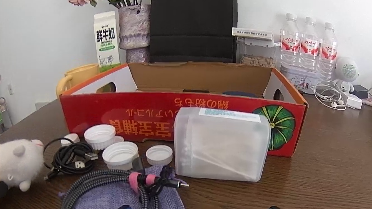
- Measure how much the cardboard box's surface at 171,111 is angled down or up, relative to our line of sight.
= 26° down
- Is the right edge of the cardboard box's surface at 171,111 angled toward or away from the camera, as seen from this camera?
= toward
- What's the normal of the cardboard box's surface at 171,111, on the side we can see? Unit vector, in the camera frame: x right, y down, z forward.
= x=-0.22, y=0.38, z=-0.90
